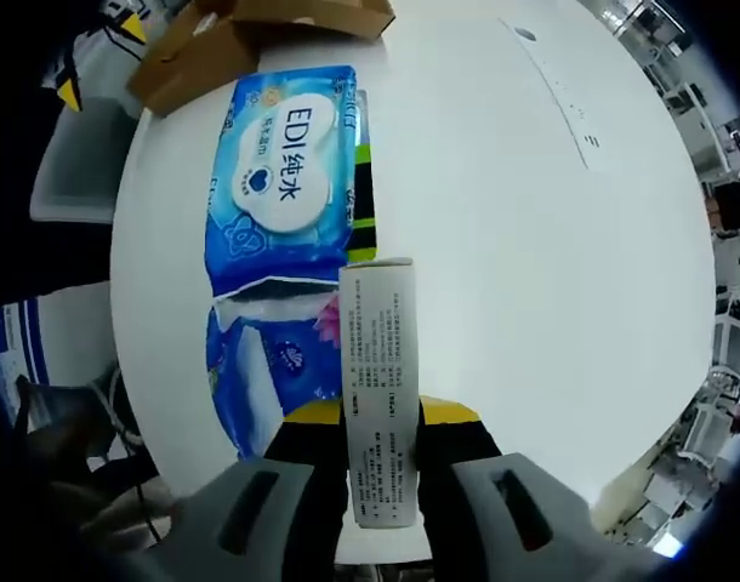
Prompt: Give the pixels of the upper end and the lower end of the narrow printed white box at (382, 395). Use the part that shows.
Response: (378, 259) and (385, 528)

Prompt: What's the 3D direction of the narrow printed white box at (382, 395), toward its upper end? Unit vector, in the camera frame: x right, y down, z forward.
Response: x=-0.02, y=-0.99, z=0.13

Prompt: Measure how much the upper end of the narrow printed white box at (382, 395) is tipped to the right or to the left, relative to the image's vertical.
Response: Left by 1 degree.

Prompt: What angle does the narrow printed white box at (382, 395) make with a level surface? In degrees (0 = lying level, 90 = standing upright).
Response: 7 degrees.

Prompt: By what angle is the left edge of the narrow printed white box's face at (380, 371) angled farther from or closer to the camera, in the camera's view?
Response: Farther by 6 degrees.

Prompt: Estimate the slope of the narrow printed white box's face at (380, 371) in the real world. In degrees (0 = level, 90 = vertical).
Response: 9 degrees.

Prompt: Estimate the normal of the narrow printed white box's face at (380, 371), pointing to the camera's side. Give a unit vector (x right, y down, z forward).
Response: x=-0.15, y=-0.12, z=-0.98

